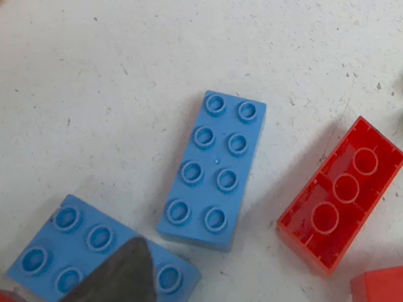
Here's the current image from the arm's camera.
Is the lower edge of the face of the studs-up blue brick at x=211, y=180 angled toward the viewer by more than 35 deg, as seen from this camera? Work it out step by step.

Normal (right, down, forward): [-0.11, -0.33, -0.94]
Result: No.

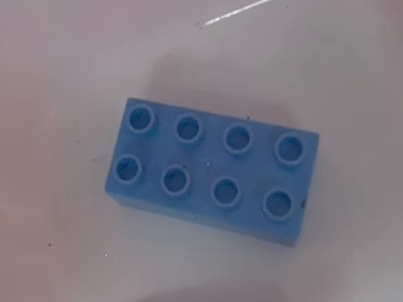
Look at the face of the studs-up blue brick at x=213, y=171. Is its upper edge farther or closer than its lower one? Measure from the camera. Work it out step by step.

Normal (right, down, forward): [-0.14, -0.18, -0.97]
Result: Farther.

